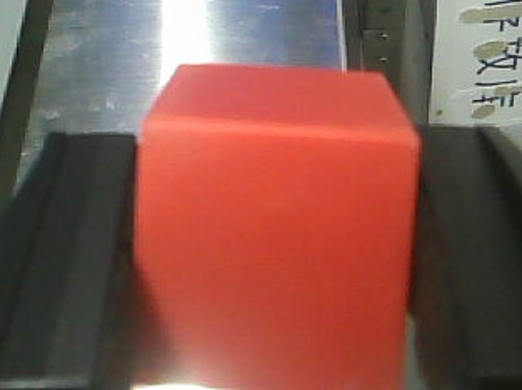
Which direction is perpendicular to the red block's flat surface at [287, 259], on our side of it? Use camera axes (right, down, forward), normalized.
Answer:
x=0.00, y=0.39, z=-0.92
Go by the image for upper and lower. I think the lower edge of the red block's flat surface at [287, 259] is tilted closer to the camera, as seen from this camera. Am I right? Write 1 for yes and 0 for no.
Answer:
0
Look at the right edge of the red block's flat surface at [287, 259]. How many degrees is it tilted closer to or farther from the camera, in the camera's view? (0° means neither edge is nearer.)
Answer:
2° farther
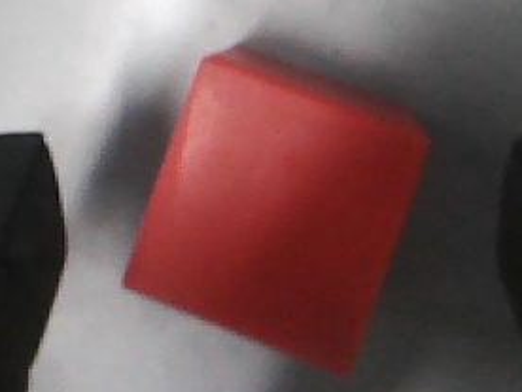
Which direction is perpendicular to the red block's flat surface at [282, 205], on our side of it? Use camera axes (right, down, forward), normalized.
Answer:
x=-0.13, y=0.19, z=-0.97
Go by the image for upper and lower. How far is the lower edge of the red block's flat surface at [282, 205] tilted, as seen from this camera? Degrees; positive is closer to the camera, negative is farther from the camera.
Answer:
-12
